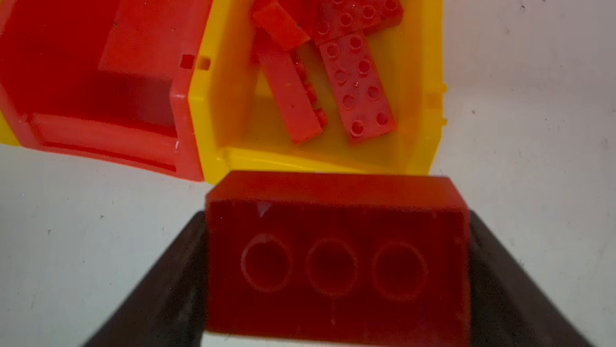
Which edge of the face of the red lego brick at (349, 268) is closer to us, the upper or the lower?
the upper edge

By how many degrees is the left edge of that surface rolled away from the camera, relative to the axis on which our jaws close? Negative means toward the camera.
5

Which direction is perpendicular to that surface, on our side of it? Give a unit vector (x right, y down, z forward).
(-0.13, 0.23, -0.96)

